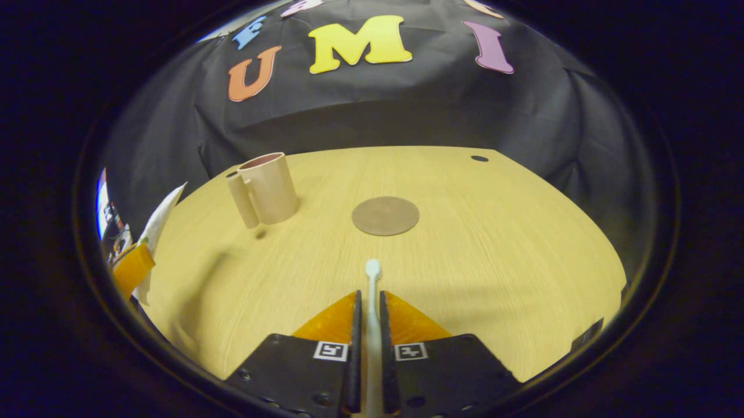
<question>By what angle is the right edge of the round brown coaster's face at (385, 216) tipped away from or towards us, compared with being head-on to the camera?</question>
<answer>3° towards</answer>
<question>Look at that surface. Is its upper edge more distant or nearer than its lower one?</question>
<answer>more distant</answer>
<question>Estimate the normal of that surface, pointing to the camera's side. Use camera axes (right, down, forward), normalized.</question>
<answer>[-0.07, -0.82, -0.57]</answer>
